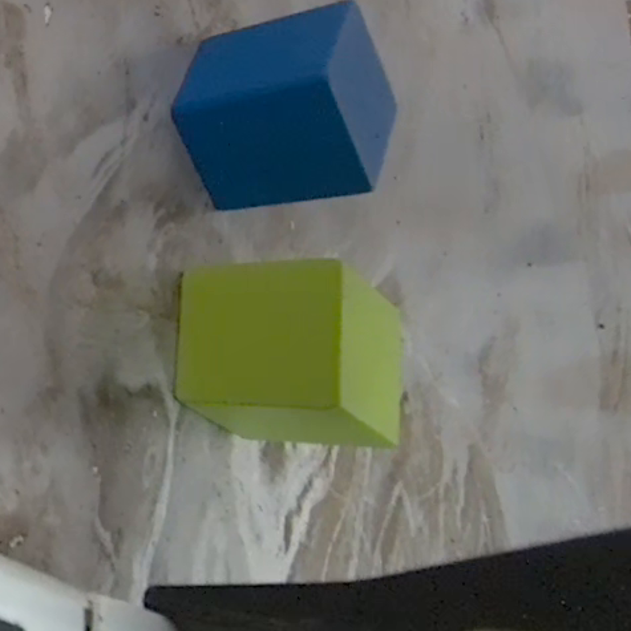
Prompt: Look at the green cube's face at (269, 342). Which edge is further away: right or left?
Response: Left.

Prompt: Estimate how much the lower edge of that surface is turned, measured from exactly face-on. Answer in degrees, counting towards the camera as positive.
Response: 16

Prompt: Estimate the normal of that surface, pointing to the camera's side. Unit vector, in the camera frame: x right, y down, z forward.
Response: x=-0.33, y=-0.28, z=-0.90

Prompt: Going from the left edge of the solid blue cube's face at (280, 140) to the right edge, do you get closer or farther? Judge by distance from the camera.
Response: Closer.

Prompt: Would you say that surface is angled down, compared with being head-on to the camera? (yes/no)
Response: Yes.

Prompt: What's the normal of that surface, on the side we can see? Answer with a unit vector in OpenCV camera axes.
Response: x=-0.21, y=0.66, z=-0.72

